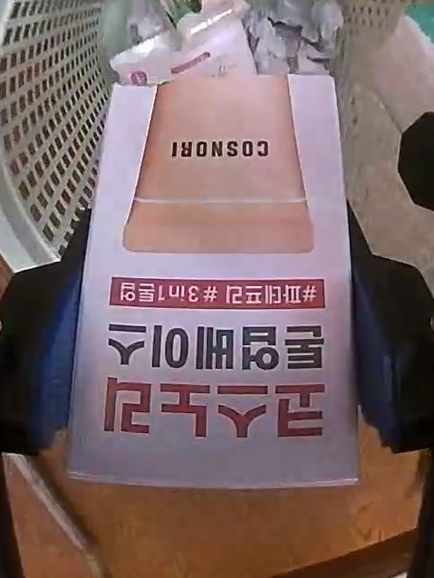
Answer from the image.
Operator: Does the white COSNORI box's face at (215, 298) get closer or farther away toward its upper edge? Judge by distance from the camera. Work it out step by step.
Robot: Normal (right, down, forward): (-0.07, -0.24, -0.97)
Result: farther away
